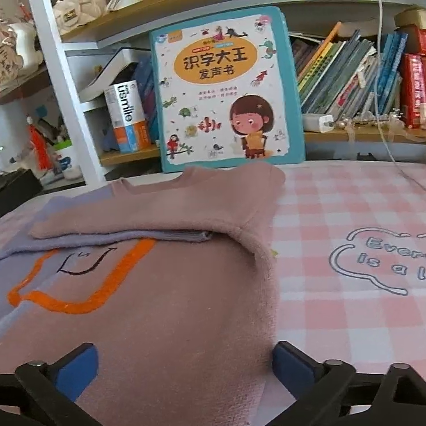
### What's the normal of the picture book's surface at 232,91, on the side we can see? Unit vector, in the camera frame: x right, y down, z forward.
x=-0.31, y=0.13, z=-0.94

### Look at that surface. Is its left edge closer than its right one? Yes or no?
no

